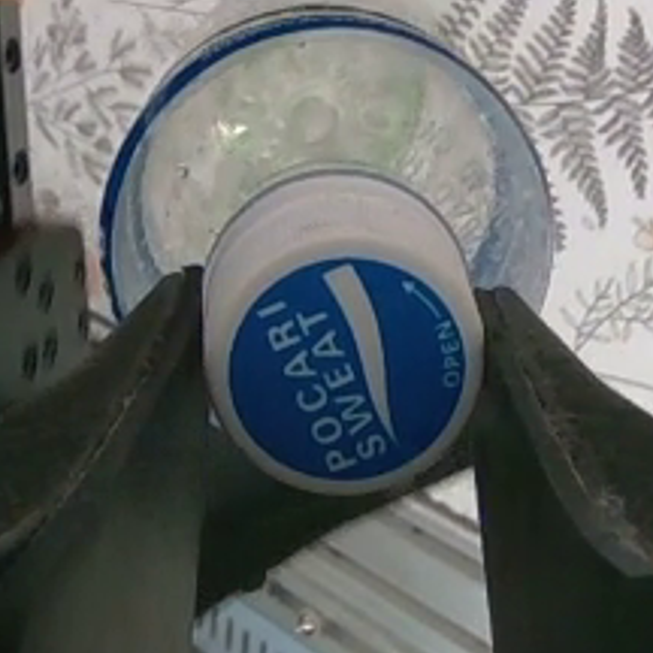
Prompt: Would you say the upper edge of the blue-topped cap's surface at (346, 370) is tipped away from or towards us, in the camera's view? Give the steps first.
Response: Normal (right, down, forward): x=0.11, y=0.33, z=-0.94
Result: Towards us.

